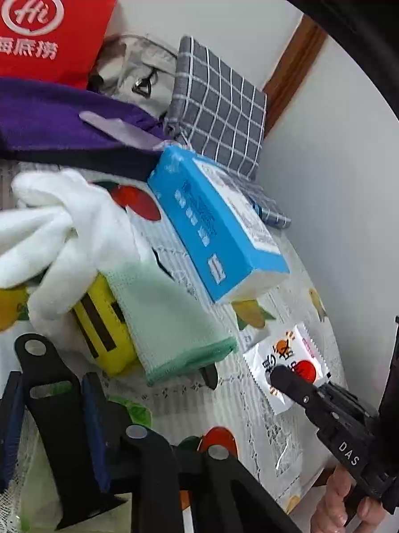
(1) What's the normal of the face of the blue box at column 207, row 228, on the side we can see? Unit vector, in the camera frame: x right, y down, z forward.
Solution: (-0.70, 0.03, -0.71)
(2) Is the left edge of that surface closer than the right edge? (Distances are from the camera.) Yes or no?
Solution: no
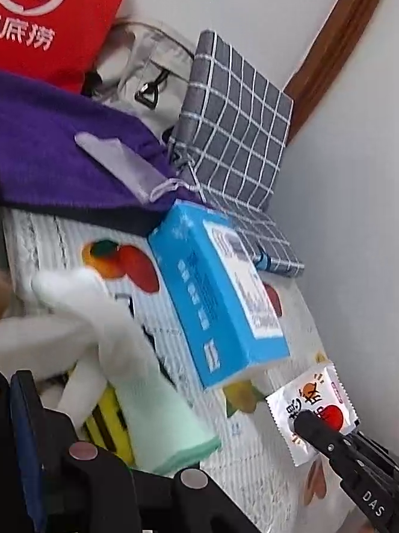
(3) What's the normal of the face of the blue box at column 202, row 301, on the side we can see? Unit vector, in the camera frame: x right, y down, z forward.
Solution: (-0.66, -0.05, -0.75)
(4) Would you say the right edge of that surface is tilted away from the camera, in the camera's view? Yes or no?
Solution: no
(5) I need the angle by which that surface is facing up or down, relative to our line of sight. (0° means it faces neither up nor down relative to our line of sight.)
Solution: 0°
